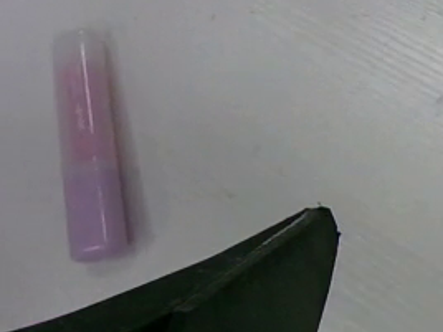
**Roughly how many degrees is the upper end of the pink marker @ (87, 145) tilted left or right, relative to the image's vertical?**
7 deg left

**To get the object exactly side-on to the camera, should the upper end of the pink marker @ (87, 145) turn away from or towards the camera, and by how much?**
Turn it 26 deg towards the camera

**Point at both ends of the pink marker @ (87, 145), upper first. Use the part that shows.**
(73, 30) and (102, 259)

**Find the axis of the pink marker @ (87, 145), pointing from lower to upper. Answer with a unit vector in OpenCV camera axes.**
x=-0.17, y=-0.91, z=0.39

